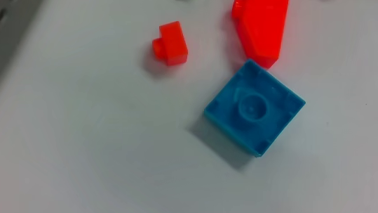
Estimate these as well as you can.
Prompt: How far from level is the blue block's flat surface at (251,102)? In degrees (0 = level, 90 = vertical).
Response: 4 deg.

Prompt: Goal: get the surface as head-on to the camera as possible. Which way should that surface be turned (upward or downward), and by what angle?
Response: Turn it down by 12 deg.

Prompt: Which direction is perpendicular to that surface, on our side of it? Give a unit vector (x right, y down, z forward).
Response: x=0.00, y=-0.19, z=-0.98

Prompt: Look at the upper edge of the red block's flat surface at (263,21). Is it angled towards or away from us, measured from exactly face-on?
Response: Away.

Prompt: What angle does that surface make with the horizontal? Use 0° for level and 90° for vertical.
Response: 3 deg.

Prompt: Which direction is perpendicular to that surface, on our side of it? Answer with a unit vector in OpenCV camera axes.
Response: x=0.03, y=-0.19, z=-0.98

